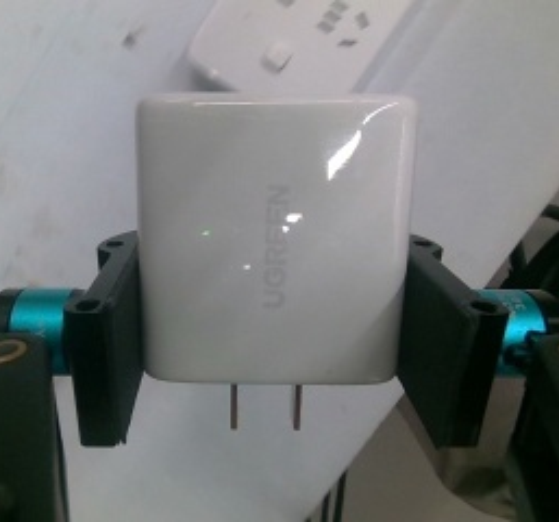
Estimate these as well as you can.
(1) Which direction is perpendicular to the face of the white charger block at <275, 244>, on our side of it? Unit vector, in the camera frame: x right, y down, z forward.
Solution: [0.09, 0.22, -0.97]
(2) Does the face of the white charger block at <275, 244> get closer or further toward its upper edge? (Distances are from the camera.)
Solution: closer
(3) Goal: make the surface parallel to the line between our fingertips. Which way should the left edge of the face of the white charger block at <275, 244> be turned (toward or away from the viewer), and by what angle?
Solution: turn it 2° toward the viewer
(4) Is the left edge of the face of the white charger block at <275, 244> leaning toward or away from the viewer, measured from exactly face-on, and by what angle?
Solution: 5° toward the viewer
